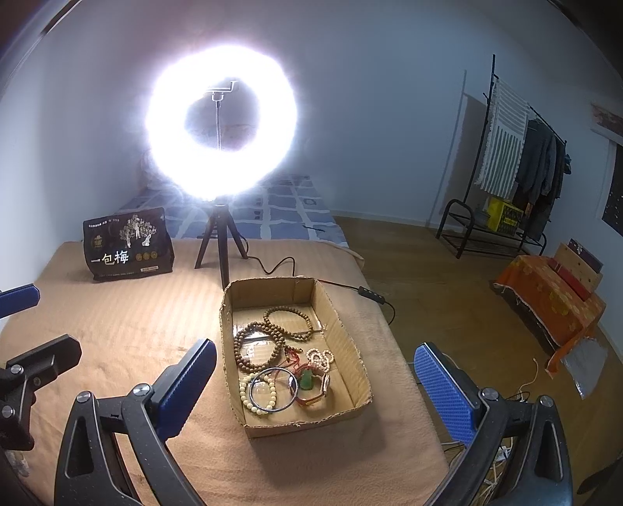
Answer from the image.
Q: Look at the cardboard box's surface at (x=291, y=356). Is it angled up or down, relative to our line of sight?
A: Up.
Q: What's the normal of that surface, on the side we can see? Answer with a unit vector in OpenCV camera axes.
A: (0.14, -0.86, -0.50)
